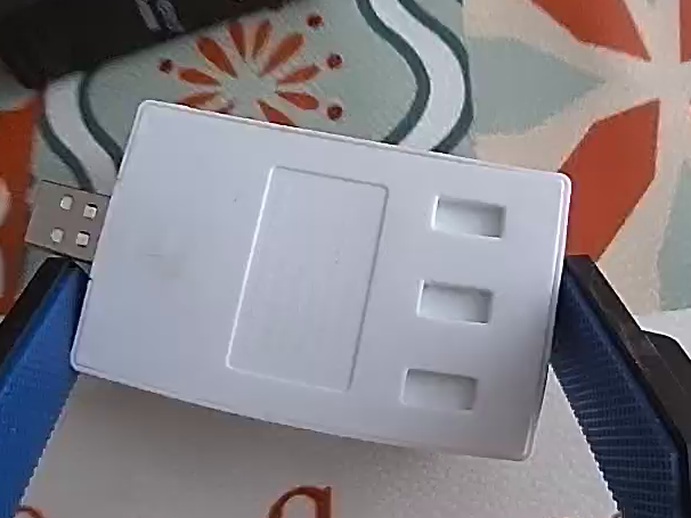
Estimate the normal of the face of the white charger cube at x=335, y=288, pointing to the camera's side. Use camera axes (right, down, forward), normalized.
x=0.00, y=-0.13, z=-0.99
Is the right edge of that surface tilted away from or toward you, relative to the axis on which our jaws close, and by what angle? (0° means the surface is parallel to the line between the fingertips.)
2° toward me
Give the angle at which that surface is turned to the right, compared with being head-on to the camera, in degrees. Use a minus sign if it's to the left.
-1
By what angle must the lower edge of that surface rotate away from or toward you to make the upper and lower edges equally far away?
turn it 5° away from me
